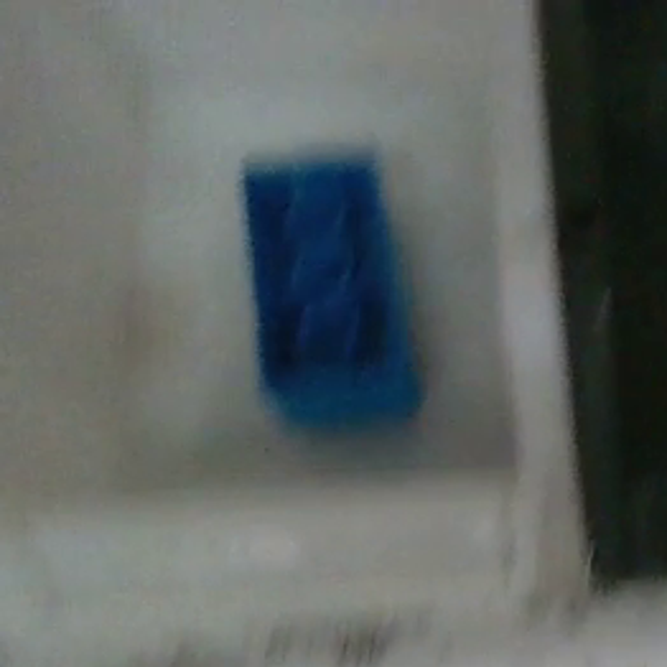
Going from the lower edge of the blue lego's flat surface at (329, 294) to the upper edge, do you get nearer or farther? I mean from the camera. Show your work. Normal (right, down, forward): x=-0.26, y=-0.48, z=-0.84
Result: Farther
